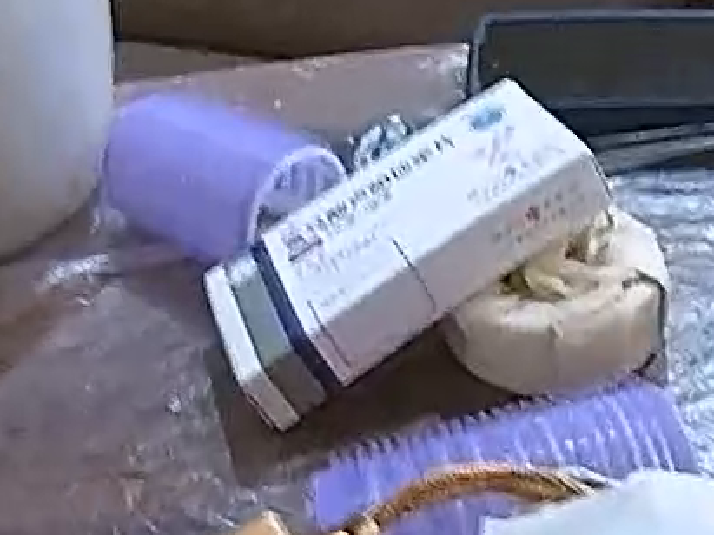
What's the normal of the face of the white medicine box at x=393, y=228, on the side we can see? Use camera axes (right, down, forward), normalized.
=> (-0.43, -0.69, -0.58)
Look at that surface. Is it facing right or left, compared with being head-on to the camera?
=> left
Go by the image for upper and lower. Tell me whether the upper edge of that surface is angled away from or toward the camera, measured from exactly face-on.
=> away
